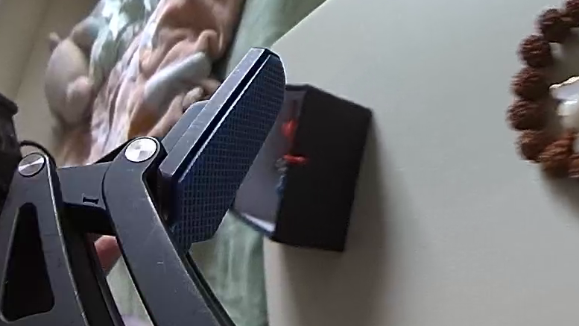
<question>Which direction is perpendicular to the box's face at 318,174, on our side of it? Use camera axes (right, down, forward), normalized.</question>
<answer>x=0.48, y=0.13, z=-0.87</answer>
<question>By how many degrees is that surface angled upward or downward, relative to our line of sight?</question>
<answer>down by 9°</answer>
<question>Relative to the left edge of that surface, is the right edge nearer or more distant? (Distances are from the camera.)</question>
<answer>more distant</answer>
